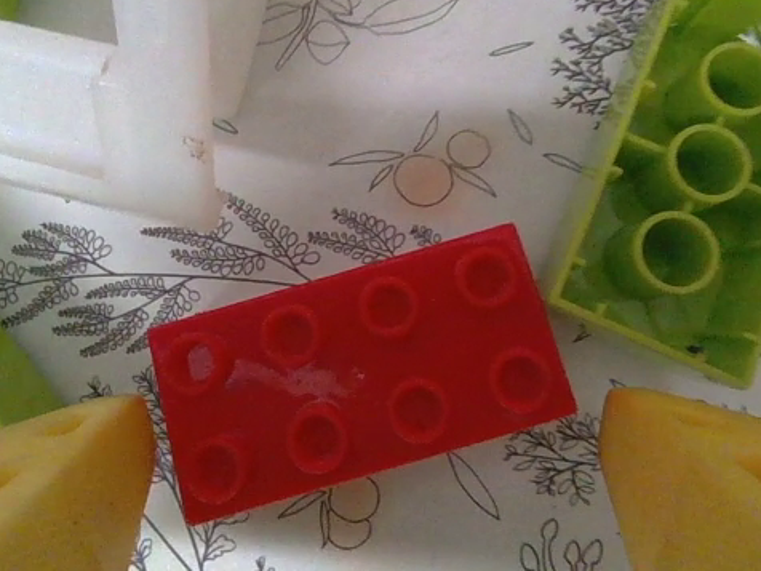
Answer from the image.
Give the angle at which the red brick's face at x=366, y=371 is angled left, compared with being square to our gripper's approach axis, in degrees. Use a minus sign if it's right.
1
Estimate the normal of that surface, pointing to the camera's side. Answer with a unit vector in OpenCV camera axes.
x=-0.01, y=0.02, z=-1.00
